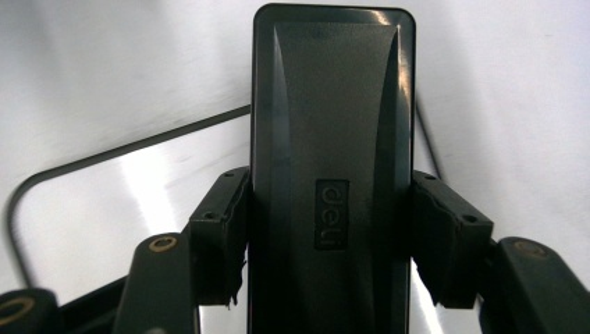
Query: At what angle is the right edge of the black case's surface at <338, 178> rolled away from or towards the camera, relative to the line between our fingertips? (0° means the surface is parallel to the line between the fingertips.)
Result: 0 degrees
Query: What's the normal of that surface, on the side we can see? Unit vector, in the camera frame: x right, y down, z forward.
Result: (0.00, -0.02, -1.00)
